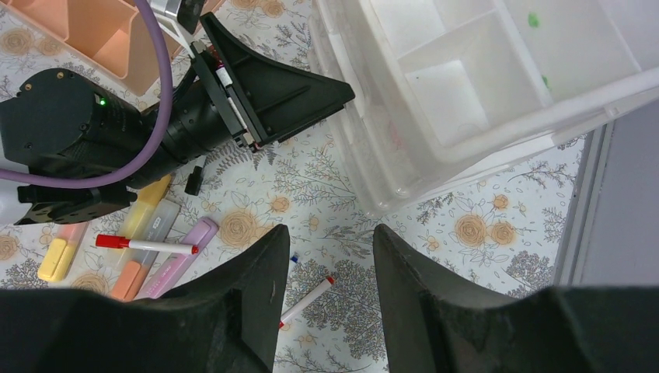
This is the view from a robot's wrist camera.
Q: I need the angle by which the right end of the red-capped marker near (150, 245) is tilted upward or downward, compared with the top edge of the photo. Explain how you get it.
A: Ends: right (198, 250); left (96, 240)
Result: down by 6 degrees
